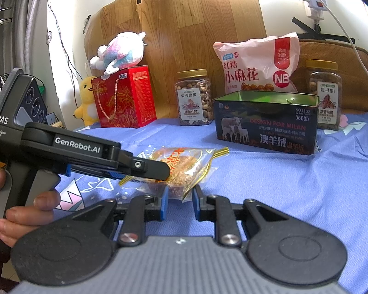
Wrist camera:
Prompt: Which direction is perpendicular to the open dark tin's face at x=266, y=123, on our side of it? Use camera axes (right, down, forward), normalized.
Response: x=-0.69, y=0.39, z=-0.61

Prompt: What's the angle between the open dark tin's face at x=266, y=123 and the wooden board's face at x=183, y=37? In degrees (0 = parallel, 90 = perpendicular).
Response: 19 degrees.

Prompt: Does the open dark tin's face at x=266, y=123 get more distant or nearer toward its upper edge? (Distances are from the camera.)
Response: Nearer.

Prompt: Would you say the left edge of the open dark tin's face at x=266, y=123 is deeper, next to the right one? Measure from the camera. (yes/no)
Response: Yes.

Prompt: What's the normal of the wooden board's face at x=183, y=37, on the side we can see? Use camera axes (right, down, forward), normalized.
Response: x=-0.41, y=0.44, z=-0.80

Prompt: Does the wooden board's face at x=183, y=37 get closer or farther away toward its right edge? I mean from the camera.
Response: Closer.

